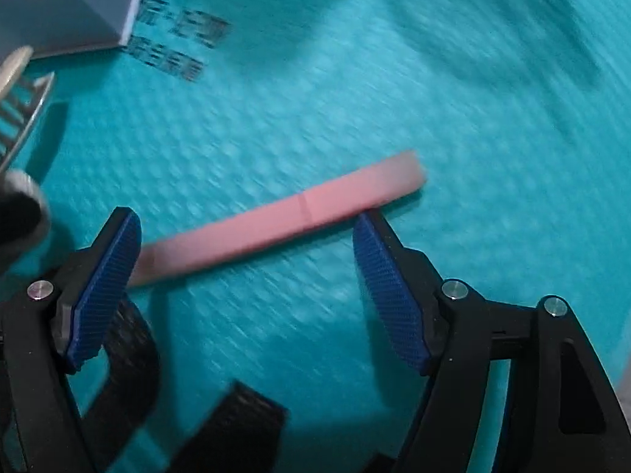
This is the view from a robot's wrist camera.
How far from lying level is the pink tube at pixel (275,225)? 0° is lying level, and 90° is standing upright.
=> 0 degrees
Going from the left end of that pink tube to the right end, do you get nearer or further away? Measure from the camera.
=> Nearer
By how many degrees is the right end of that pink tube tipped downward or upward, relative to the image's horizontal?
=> 19 degrees upward
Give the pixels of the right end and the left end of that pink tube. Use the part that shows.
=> (421,166) and (124,270)
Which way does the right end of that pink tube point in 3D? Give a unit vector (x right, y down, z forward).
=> [0.94, -0.34, -0.08]
